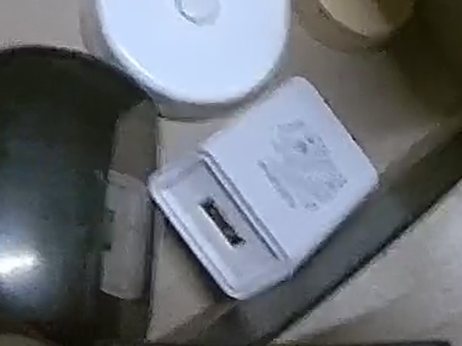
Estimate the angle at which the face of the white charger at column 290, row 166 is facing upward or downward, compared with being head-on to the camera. 23 degrees up.
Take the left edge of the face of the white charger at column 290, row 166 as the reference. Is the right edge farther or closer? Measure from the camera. Farther.
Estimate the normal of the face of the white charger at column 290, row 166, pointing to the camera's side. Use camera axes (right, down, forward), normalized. [0.46, -0.33, -0.83]
